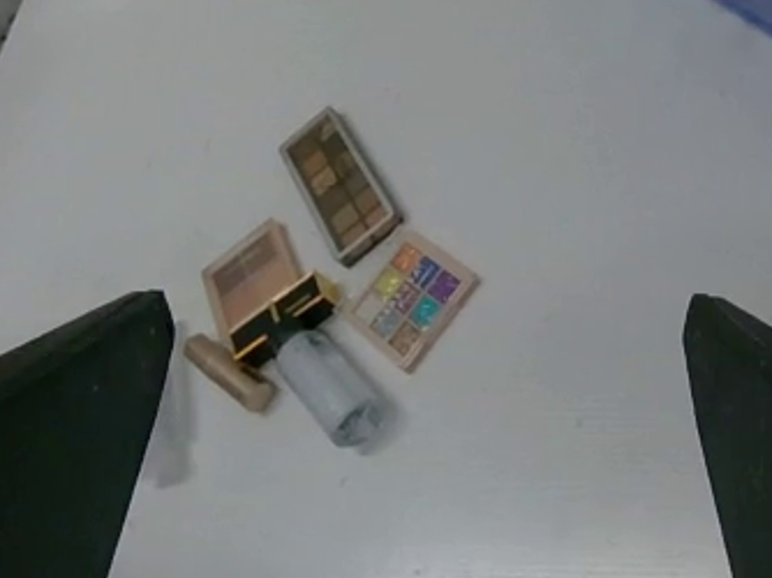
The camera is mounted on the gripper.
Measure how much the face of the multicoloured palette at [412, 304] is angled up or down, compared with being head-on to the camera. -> 27 degrees up.
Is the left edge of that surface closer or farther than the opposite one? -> Farther.
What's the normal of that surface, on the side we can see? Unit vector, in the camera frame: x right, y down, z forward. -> [-0.52, -0.40, -0.75]
